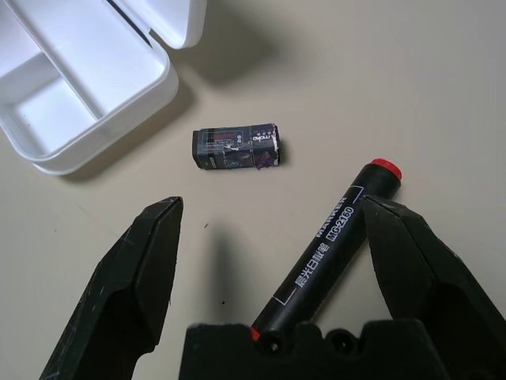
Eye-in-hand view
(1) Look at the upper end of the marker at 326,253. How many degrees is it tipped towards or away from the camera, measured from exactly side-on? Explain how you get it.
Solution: Ends: upper 384,159; lower 265,349
Axis, lower to upper (right, down, forward): x=0.58, y=-0.77, z=0.26
Result: 15° away from the camera.
